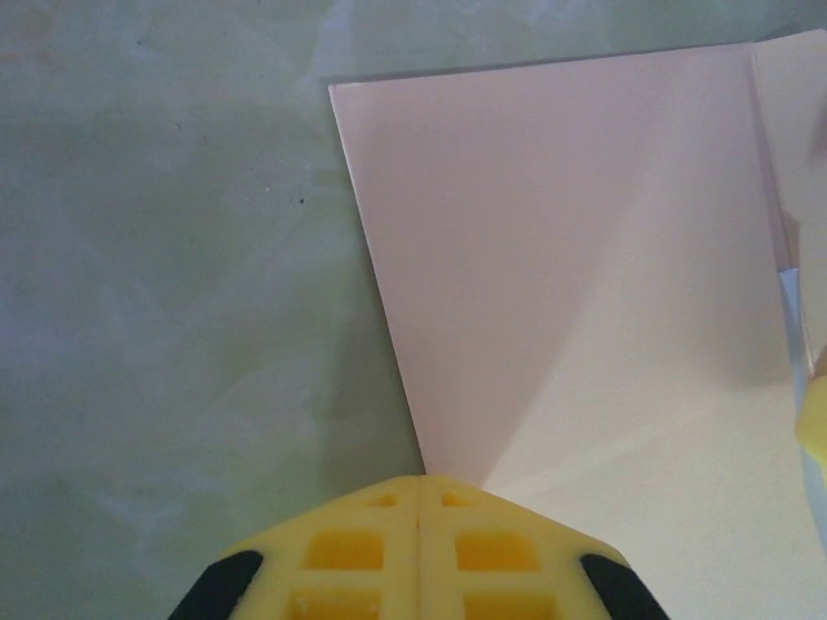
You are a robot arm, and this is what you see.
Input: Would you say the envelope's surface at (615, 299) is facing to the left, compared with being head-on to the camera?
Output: no
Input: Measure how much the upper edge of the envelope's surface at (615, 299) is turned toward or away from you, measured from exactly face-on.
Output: 2 degrees away
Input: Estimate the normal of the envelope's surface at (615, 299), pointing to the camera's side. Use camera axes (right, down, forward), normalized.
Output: x=0.33, y=-0.01, z=-0.94
